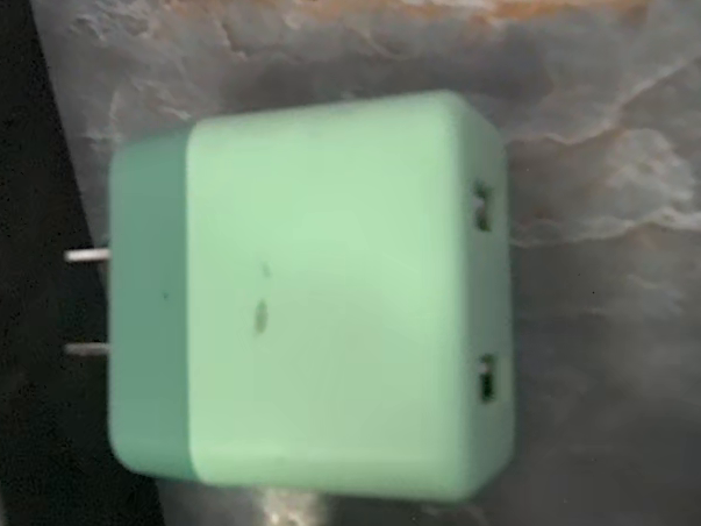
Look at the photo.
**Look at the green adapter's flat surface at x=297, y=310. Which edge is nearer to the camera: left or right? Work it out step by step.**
Normal (right, down, forward): [-0.34, -0.05, -0.94]
Result: The right edge

